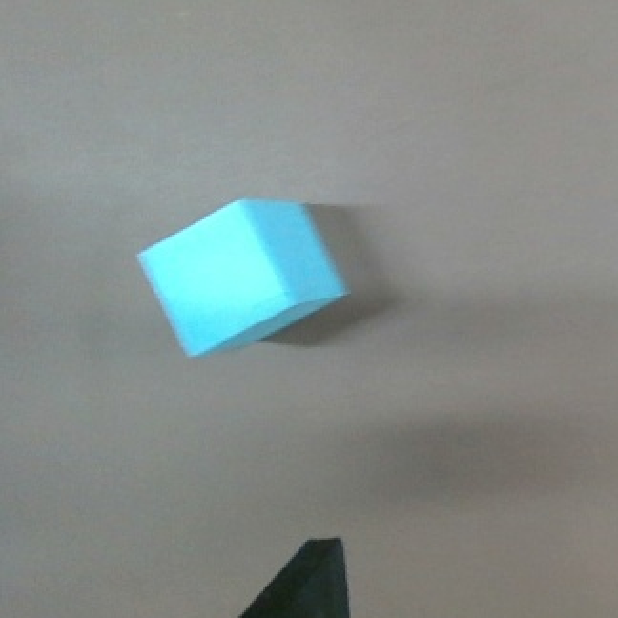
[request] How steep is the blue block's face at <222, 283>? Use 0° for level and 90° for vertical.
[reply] 2 deg
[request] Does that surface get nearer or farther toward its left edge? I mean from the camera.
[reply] farther
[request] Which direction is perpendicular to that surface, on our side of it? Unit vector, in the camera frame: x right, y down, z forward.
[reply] [-0.44, 0.14, -0.88]
